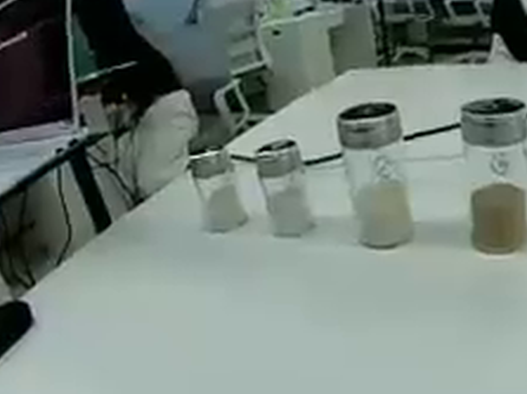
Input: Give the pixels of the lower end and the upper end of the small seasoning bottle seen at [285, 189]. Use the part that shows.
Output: [295, 236] and [276, 141]
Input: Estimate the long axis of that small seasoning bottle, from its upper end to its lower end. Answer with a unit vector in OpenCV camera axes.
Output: [0.20, 0.92, 0.34]
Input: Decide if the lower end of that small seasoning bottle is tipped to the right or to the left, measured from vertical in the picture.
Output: Right.
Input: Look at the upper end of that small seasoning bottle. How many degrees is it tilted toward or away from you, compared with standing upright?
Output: 3 degrees away.
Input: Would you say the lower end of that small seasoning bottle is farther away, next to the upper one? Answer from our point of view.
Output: Yes.
